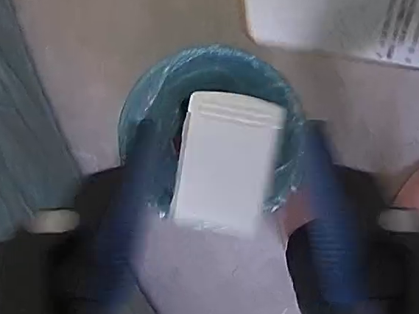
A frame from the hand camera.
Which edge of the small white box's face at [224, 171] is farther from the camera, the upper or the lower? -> The lower edge
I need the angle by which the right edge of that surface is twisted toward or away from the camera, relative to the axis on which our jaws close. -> 1° toward the camera
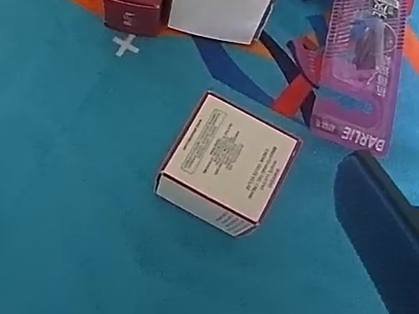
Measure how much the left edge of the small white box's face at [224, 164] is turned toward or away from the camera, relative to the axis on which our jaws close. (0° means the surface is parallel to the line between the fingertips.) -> 0°
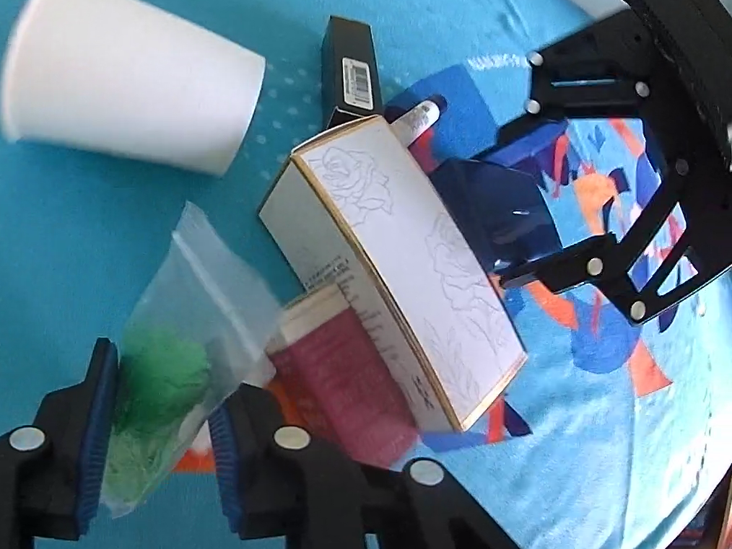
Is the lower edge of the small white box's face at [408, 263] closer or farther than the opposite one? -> Closer
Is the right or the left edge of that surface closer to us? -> The left edge
